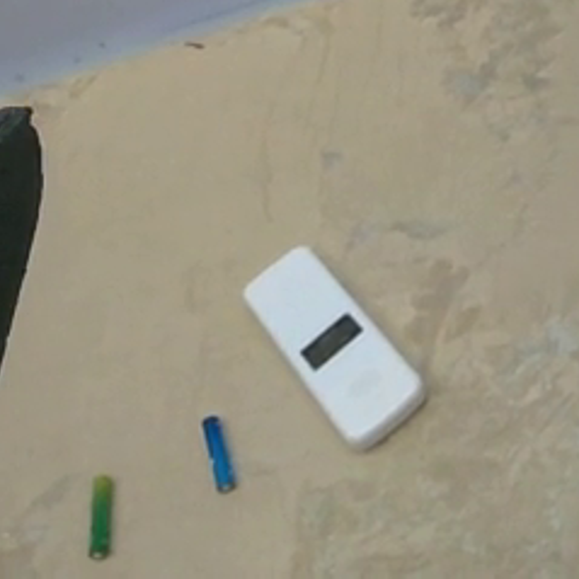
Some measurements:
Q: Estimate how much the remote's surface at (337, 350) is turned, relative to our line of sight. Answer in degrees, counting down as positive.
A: -27
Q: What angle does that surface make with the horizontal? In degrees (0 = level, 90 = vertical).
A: 1 deg.
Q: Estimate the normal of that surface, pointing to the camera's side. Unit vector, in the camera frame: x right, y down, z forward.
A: [-0.34, -0.48, -0.81]
